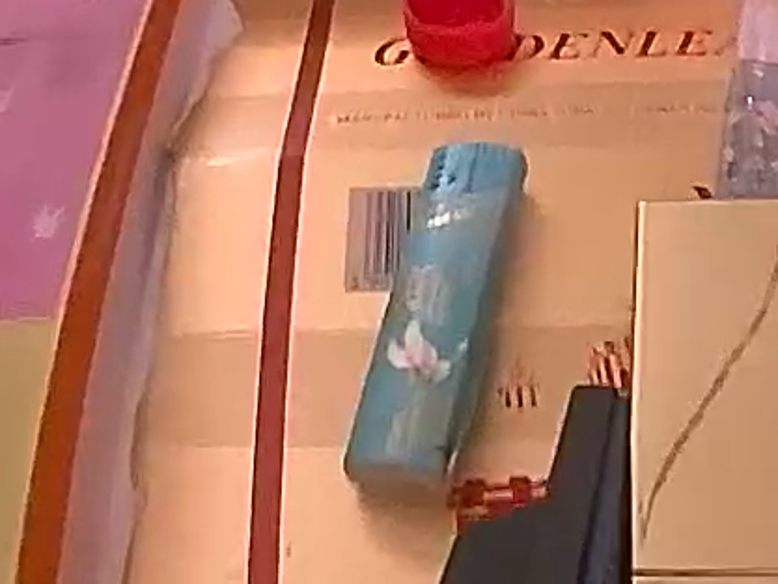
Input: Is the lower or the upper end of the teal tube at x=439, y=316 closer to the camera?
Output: Lower
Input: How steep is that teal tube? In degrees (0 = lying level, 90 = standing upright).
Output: 4 degrees
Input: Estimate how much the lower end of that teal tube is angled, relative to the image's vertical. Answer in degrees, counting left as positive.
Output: 13
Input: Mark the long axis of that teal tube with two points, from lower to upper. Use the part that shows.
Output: x=399, y=495 and x=483, y=138
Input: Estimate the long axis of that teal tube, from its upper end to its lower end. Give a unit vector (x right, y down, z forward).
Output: x=-0.23, y=0.84, z=-0.49
